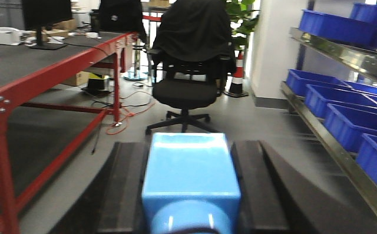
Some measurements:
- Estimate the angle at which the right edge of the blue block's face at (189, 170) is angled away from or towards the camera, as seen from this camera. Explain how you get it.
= Normal (right, down, forward): (0.02, -0.87, -0.49)
Result: 2° away
